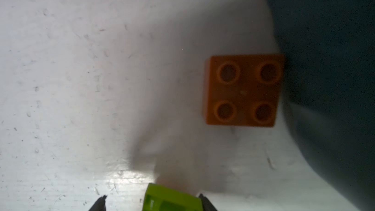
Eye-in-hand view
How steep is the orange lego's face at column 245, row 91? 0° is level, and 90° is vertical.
2 degrees
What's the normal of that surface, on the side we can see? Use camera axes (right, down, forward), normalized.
x=0.00, y=0.12, z=-0.99
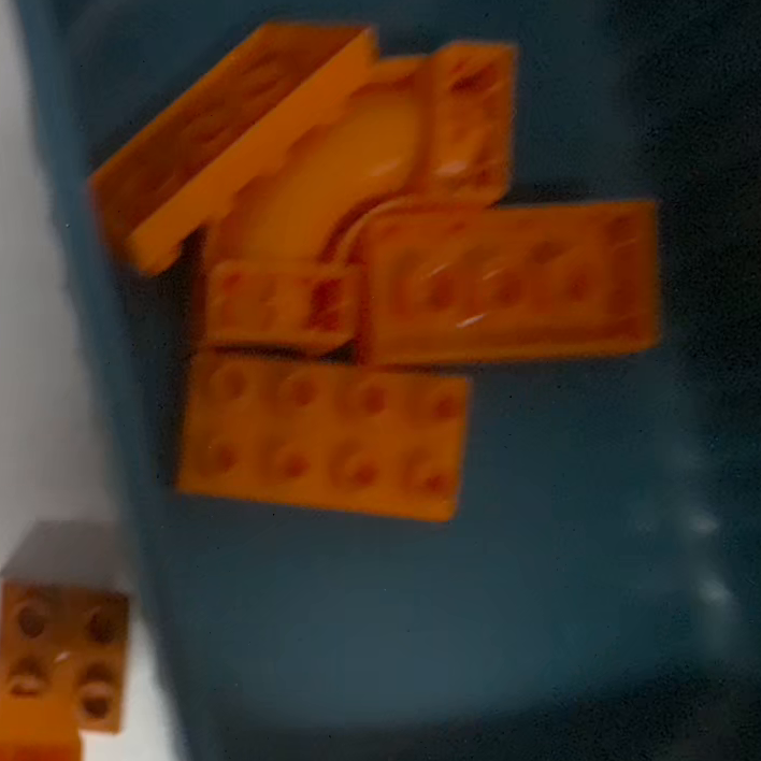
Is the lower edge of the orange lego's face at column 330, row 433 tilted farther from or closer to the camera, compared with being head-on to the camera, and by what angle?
8 degrees closer
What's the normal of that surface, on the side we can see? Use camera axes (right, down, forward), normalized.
x=0.47, y=-0.18, z=-0.87
